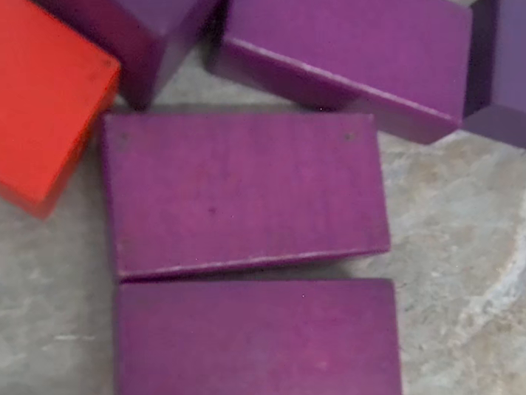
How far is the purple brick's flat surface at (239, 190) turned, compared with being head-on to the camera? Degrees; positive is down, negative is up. -14
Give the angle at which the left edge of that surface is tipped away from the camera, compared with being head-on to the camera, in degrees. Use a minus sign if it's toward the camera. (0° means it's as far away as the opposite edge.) -19
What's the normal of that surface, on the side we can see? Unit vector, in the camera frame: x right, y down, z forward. (0.36, -0.21, -0.91)
